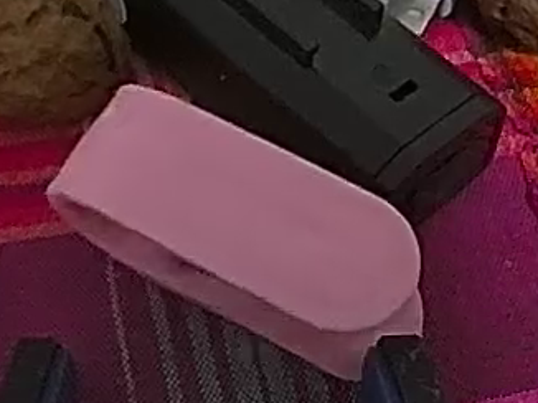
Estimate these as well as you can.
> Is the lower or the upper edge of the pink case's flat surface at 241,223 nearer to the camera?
lower
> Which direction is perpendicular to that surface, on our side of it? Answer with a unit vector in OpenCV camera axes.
[-0.06, -0.43, -0.90]
